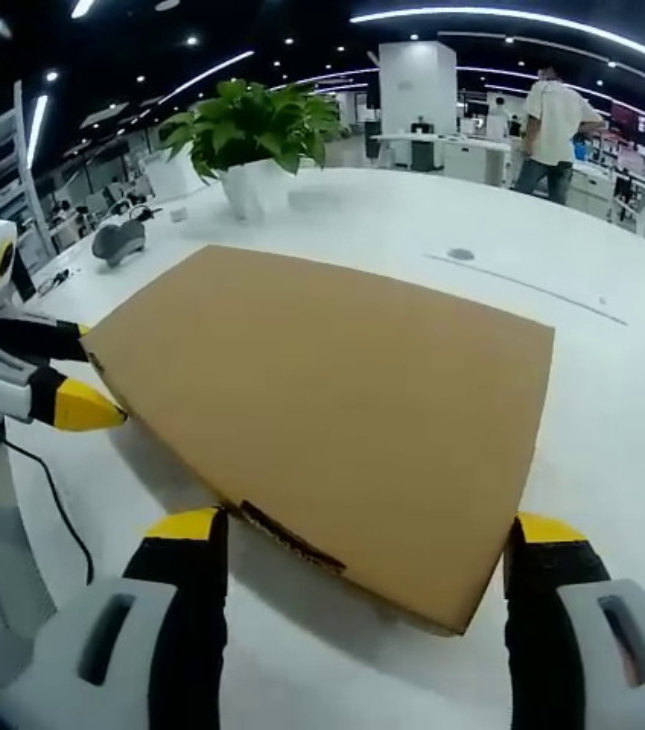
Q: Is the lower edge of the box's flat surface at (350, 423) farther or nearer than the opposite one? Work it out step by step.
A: Normal (right, down, forward): [-0.15, -0.69, -0.71]
Result: Nearer
